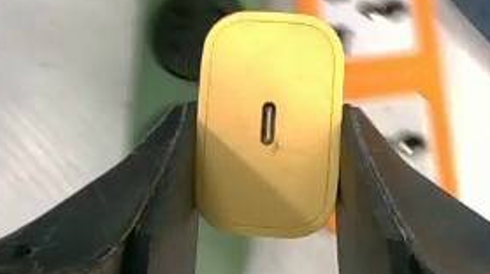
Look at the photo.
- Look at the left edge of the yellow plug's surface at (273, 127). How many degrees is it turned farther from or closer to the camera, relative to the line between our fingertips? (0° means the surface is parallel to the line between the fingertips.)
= 8° farther from the camera
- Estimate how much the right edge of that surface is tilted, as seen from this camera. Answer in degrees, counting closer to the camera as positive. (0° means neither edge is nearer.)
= 8
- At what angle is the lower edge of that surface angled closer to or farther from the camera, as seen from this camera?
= 0°
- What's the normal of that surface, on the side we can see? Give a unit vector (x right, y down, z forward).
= (-0.18, 0.02, -0.98)
